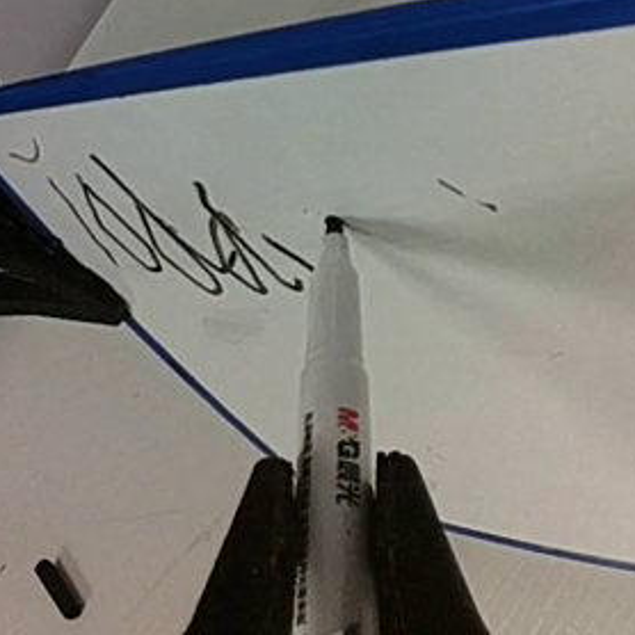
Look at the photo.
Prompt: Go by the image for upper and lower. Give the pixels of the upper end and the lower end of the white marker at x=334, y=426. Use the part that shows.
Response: x=338, y=218 and x=329, y=634

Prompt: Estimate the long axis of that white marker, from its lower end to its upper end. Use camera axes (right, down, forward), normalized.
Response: (0.03, -0.64, 0.77)

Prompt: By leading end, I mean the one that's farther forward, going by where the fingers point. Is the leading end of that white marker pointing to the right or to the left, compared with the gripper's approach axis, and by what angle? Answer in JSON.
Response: {"direction": "right", "degrees": 1}

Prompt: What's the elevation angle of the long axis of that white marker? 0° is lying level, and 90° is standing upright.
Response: 21 degrees

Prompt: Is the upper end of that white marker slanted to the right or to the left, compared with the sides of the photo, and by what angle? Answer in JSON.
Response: {"direction": "right", "degrees": 1}

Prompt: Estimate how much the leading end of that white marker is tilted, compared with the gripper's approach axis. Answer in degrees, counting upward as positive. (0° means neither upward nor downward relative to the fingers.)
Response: -3

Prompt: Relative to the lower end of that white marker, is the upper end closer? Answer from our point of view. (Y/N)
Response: N

